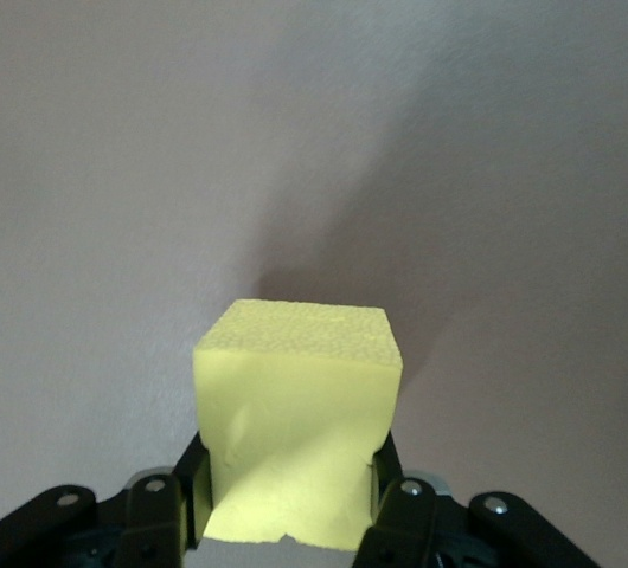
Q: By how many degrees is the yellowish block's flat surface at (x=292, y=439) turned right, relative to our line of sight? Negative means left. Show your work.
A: Normal (right, down, forward): [-0.05, 0.23, -0.97]
Result: -6
